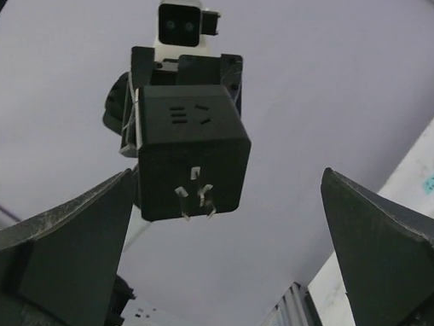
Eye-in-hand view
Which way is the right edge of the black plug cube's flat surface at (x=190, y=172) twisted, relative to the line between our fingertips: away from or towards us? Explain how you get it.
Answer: Normal (right, down, forward): x=0.17, y=0.53, z=-0.83
Line between the fingertips: x=1.00, y=0.00, z=-0.04
Result: away from us
